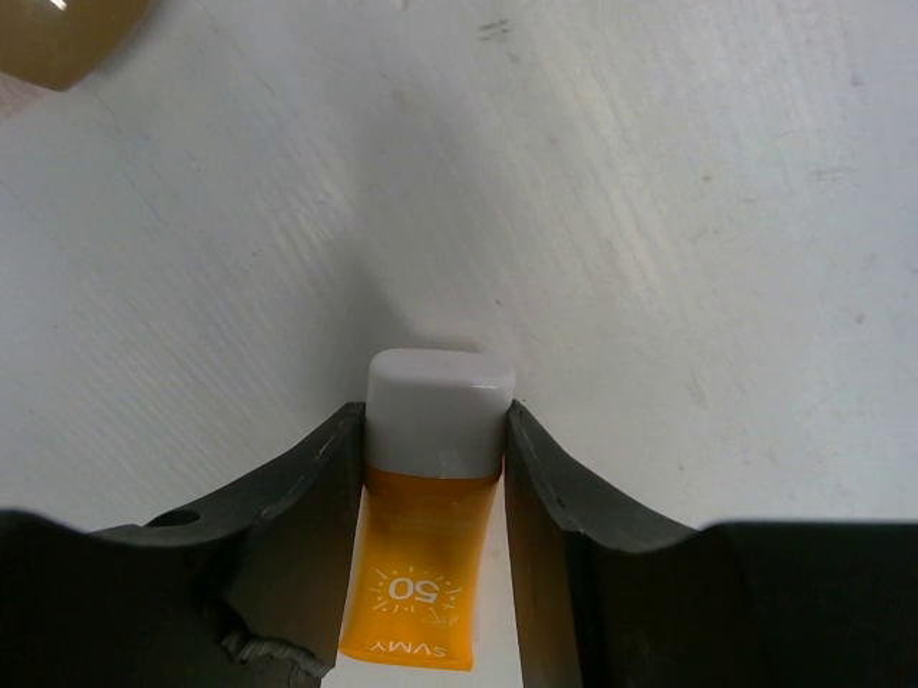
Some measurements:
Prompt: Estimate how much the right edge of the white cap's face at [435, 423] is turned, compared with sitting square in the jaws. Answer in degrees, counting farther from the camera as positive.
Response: 2

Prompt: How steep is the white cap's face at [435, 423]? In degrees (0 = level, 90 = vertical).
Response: 16 deg.

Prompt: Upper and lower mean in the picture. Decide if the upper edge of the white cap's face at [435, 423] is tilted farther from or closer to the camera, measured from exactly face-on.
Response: Closer.

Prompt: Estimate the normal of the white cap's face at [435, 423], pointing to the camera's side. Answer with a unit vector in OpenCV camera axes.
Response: [0.03, 0.16, -0.99]

